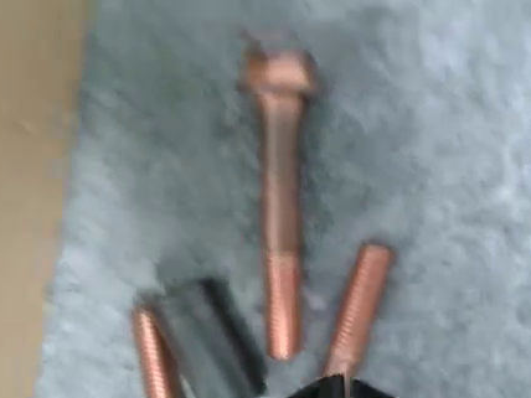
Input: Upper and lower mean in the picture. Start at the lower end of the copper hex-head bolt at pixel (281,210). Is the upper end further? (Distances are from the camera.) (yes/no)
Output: no
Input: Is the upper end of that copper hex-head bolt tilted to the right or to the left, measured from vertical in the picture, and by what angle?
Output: 1 degree to the left
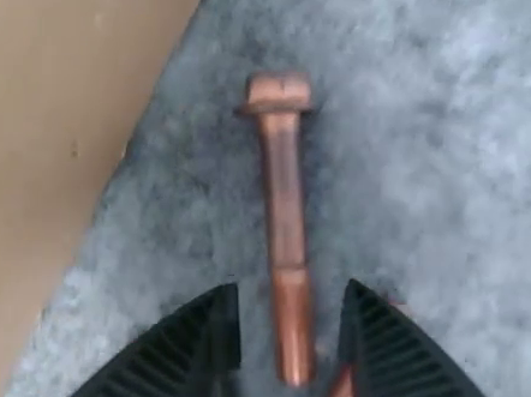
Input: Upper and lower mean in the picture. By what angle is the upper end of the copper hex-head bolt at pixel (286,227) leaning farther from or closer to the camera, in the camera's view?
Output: 6 degrees closer to the camera
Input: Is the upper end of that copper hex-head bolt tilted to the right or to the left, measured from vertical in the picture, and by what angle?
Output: 4 degrees to the left
